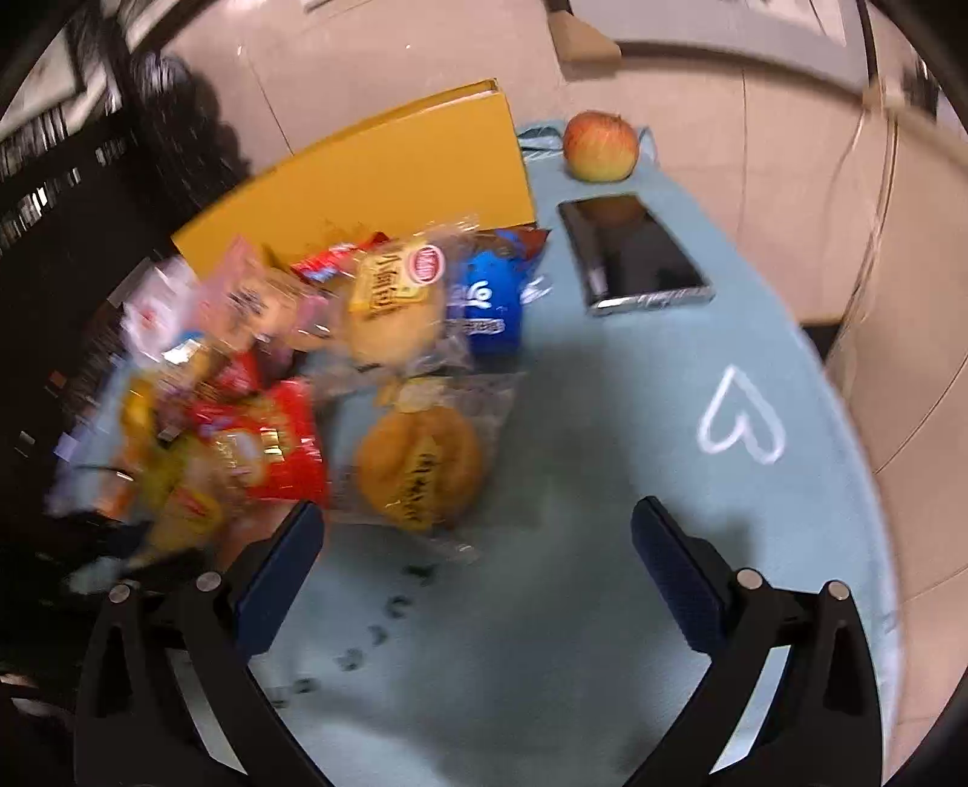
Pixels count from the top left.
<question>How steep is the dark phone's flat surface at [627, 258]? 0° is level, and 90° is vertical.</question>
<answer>1°</answer>
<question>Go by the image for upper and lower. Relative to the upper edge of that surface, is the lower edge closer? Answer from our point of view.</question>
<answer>yep</answer>
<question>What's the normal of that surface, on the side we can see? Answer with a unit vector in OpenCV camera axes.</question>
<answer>(-0.28, -0.62, -0.73)</answer>
